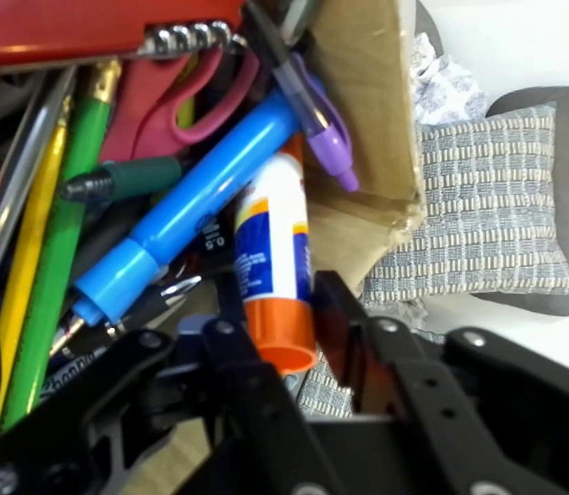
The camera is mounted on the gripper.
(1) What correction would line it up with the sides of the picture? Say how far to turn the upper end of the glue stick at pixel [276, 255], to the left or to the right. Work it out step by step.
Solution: Ends: upper [270, 137]; lower [282, 374]
Result: turn it right by 3°
